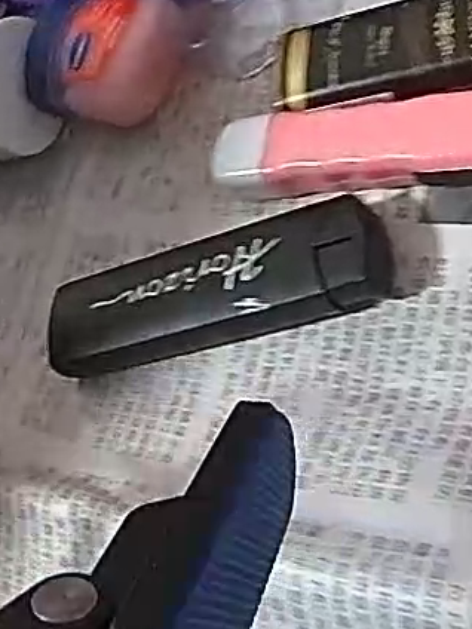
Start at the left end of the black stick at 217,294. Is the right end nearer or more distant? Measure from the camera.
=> nearer
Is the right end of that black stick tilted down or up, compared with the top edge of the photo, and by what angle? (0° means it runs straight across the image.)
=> up by 17°
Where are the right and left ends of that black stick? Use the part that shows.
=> 390,239 and 45,347
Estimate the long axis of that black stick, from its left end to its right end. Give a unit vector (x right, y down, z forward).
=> x=0.84, y=-0.25, z=-0.49
